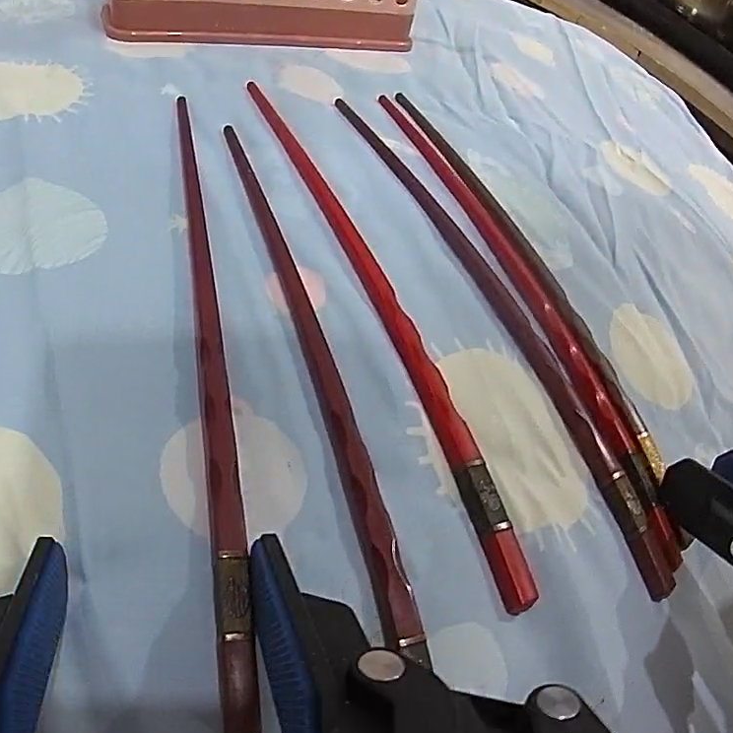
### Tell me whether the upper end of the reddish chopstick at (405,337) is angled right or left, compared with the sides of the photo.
Left.

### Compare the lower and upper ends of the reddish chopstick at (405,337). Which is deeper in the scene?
The upper end.

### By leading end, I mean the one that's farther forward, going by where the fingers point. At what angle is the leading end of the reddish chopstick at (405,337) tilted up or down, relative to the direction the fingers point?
Up by 39 degrees.

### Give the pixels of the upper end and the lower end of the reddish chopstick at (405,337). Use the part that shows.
(248,83) and (525,610)

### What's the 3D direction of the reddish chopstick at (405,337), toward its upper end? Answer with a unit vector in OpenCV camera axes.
x=-0.37, y=-0.78, z=0.51

